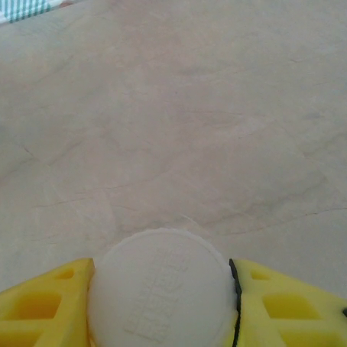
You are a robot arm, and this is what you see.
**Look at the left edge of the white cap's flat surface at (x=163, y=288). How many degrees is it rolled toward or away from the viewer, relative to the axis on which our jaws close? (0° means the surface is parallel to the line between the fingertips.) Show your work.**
Normal (right, down, forward): (-0.09, -0.65, -0.76)
Line between the fingertips: (1.00, -0.01, 0.04)
Result: Away by 6 degrees

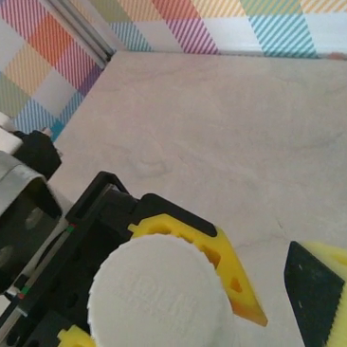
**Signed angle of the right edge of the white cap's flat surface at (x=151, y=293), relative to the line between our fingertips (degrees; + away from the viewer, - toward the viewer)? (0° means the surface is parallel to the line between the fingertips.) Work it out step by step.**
Normal (right, down, forward): (-0.14, -0.52, -0.85)
Line between the fingertips: (0.99, -0.02, 0.10)
Result: -12

